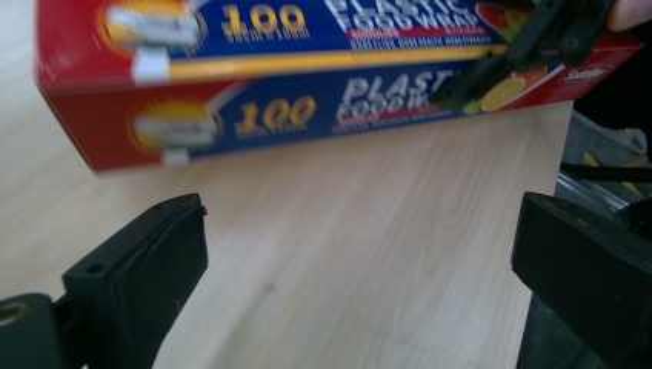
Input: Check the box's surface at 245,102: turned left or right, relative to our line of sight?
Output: right
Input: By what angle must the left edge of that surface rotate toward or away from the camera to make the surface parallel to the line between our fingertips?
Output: turn it away from the camera by 19 deg
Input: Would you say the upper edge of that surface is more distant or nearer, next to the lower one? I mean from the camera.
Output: nearer
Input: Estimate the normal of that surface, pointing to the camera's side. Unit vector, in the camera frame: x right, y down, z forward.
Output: (0.33, 0.84, -0.42)
